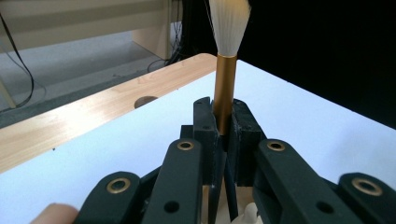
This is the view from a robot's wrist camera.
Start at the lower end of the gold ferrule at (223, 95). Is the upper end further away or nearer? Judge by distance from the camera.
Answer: nearer
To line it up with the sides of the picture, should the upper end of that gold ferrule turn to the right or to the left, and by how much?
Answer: turn it 4 degrees to the left
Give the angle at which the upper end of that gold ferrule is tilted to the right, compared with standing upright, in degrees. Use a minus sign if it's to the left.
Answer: -9
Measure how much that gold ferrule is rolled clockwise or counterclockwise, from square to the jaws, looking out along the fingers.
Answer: 1 degree clockwise
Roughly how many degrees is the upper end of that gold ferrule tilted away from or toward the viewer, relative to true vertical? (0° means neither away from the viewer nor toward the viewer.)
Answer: 19 degrees away from the viewer
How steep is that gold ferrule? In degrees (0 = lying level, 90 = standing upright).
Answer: 69 degrees
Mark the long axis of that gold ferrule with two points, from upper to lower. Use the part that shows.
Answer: (226, 54) and (221, 134)
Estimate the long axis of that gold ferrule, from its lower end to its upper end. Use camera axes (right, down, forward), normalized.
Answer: [0.02, -0.94, -0.33]
